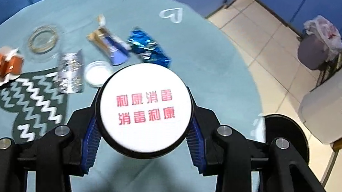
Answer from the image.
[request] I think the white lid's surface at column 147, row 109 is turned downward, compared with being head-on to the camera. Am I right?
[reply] no
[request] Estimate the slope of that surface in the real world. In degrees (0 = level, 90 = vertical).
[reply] 8 degrees
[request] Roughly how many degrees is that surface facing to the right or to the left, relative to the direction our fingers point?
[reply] right by 2 degrees
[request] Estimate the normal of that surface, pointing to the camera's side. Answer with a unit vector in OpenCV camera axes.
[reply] (0.16, -0.27, -0.95)
